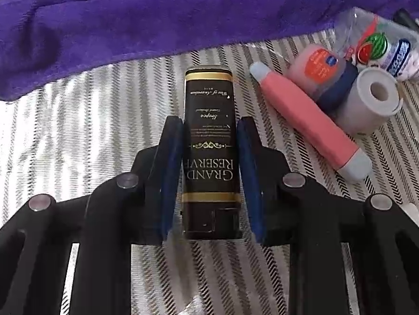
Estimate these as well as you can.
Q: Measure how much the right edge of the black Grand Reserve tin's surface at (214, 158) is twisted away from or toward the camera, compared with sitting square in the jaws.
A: 0 degrees
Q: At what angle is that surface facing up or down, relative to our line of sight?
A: 14 degrees up
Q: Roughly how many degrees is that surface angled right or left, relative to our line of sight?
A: 2 degrees right
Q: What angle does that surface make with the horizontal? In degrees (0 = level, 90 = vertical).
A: 4 degrees
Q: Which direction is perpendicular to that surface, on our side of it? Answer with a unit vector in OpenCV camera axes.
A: x=0.02, y=-0.24, z=-0.97
